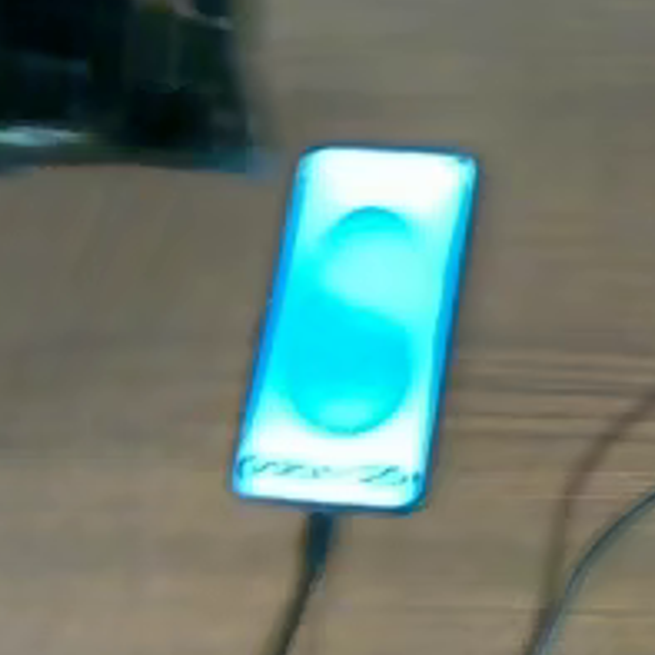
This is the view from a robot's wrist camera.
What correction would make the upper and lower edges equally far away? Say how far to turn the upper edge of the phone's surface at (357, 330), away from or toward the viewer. turn it 22° toward the viewer
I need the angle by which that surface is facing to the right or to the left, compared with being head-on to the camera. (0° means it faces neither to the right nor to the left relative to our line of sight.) 16° to the left
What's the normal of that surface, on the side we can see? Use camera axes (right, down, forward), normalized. [-0.28, -0.37, -0.89]
